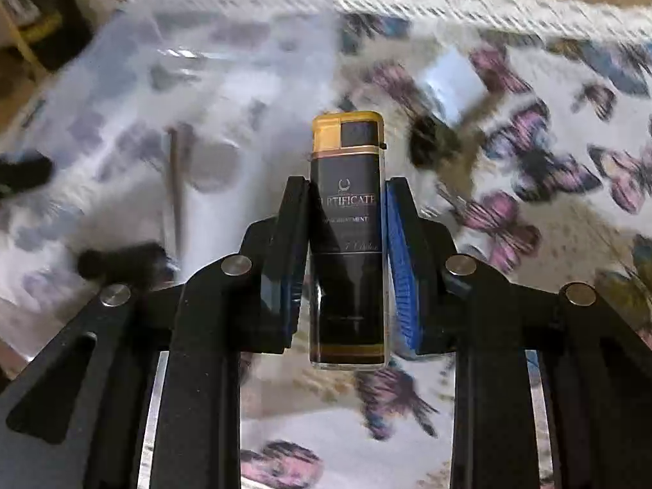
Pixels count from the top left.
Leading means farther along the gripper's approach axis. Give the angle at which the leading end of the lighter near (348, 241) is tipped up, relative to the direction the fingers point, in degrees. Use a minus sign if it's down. 53
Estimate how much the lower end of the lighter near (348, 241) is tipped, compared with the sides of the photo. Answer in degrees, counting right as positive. 2
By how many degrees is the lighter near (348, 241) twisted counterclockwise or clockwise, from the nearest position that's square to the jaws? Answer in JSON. {"direction": "counterclockwise", "degrees": 2}
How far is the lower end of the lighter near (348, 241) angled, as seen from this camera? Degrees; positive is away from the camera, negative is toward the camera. -1
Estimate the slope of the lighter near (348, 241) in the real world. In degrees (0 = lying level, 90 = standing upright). 22°.
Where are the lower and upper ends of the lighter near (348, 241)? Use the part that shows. (352, 369) and (344, 112)
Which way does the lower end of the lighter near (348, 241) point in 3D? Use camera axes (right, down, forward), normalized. (0.02, 1.00, -0.01)
